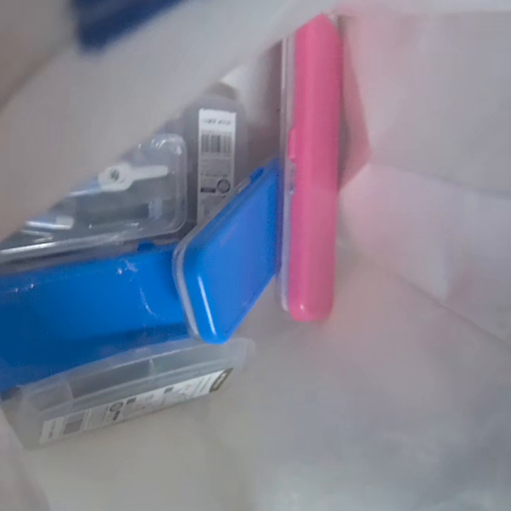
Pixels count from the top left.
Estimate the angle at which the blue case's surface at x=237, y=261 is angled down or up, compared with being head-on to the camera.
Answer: 3 degrees down.
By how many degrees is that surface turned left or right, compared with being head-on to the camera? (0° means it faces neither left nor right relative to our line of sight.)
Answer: 56 degrees right.
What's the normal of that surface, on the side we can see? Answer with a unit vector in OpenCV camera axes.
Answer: (0.85, 0.02, -0.53)
